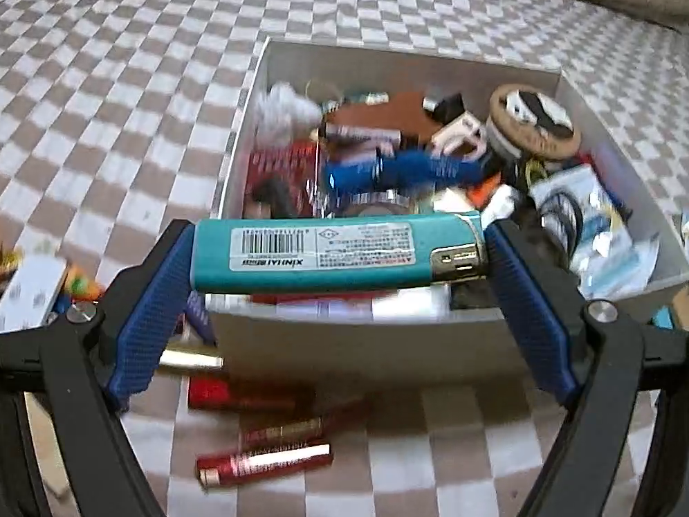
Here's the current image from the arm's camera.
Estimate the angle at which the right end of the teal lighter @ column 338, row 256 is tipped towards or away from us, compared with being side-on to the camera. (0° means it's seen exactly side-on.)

Away from us by 5°.

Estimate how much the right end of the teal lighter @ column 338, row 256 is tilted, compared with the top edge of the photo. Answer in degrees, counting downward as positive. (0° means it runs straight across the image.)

-4

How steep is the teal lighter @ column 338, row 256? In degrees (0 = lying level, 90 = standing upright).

6°.

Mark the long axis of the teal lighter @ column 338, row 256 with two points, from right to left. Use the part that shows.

column 485, row 241 and column 189, row 260

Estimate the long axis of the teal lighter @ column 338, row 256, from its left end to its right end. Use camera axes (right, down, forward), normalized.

x=0.99, y=-0.07, z=0.10

